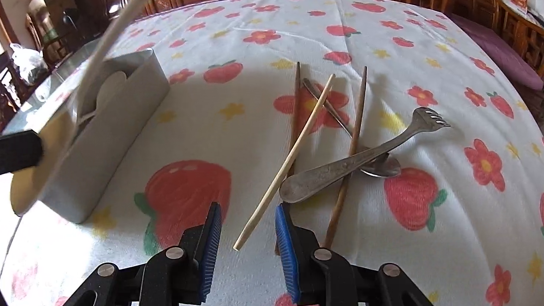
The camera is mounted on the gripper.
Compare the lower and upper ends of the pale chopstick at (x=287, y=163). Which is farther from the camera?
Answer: The upper end
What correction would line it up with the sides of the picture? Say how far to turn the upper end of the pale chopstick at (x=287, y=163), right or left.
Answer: Turn it 29° left
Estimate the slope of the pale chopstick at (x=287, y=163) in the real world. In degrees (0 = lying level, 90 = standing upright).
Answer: 2°
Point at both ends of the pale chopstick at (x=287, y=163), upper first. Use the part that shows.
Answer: (x=334, y=74) and (x=235, y=250)
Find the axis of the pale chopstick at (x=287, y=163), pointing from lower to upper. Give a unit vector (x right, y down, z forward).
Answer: (0.46, -0.74, 0.48)
